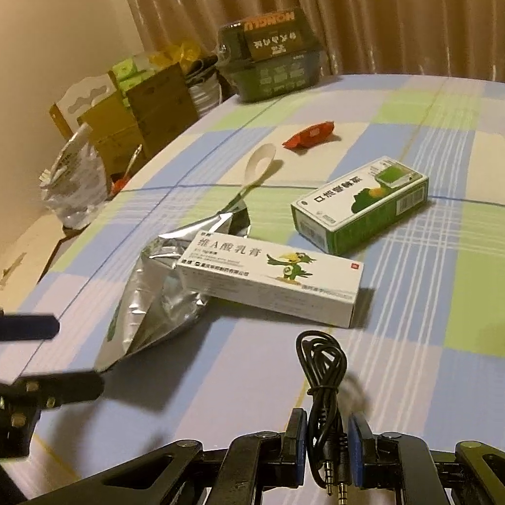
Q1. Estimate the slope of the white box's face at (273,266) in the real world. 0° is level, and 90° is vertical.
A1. 15°

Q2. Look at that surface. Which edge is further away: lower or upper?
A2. the upper edge

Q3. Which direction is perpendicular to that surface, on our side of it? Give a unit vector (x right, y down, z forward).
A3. (-0.10, -0.67, -0.73)

